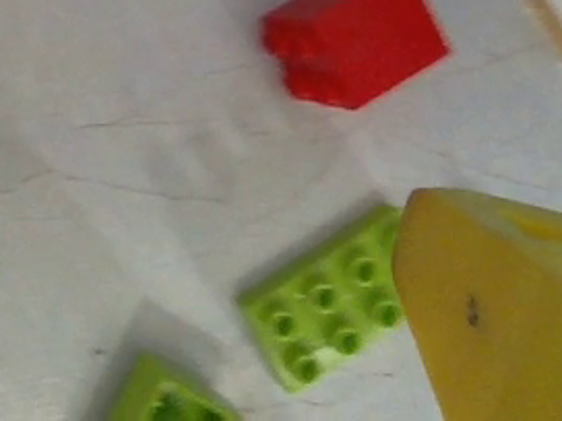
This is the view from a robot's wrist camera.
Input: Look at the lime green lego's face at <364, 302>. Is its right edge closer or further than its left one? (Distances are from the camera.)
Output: Further
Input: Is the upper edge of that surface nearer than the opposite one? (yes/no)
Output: Yes
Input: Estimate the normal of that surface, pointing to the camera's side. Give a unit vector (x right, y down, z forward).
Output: x=0.37, y=0.08, z=-0.92
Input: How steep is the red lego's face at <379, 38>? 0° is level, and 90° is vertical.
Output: 2°
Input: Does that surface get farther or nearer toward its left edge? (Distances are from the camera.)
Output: Nearer
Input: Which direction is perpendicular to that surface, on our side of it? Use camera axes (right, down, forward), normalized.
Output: x=0.44, y=0.20, z=-0.87
